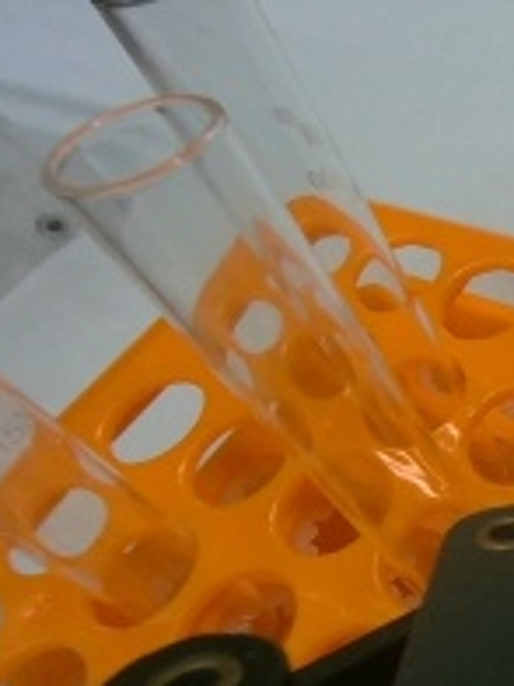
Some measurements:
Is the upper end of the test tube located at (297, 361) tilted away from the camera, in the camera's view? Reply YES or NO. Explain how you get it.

Ends: upper (105, 114); lower (451, 559)
Axis, lower to upper (right, down, forward): x=-0.45, y=-0.64, z=-0.62
Result: NO

